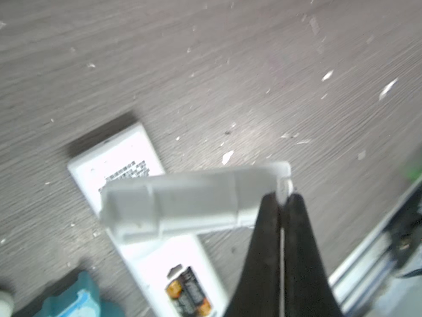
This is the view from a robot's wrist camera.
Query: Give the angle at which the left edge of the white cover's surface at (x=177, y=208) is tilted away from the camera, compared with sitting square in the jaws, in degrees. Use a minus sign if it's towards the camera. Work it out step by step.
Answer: Normal (right, down, forward): (-0.07, 0.60, -0.80)
Line between the fingertips: (0.98, 0.03, -0.21)
Result: -7
